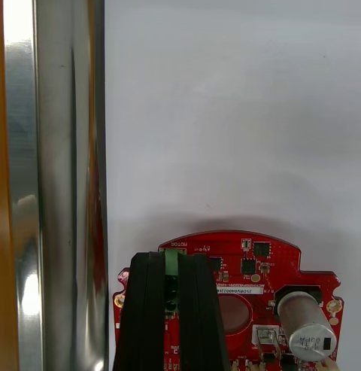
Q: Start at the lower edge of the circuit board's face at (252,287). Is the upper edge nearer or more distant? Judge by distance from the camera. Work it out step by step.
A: Normal (right, down, forward): [0.01, 0.27, -0.96]
Result: nearer
